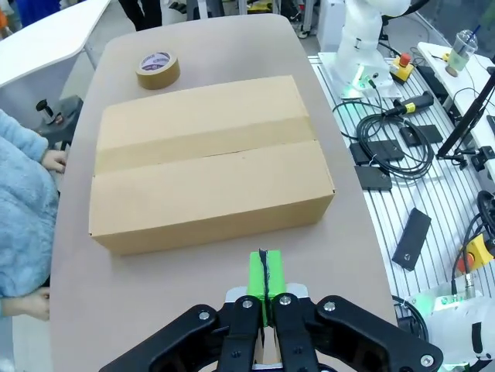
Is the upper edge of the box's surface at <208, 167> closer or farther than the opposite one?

farther

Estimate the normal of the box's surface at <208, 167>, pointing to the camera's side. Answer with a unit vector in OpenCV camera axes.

(-0.01, -0.48, -0.88)

